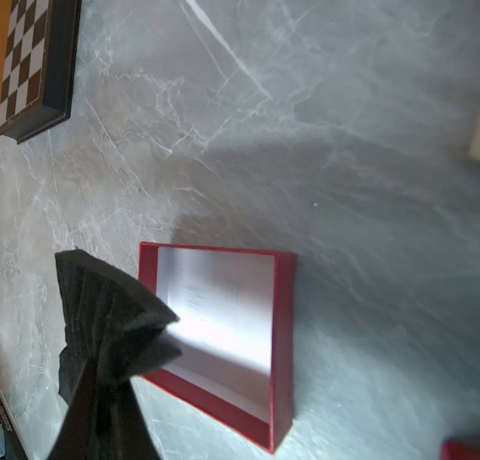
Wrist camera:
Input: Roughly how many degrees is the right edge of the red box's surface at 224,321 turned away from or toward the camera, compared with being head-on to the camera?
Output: toward the camera by 24 degrees
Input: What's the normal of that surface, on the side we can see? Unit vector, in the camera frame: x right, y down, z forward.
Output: [-0.35, -0.10, -0.93]
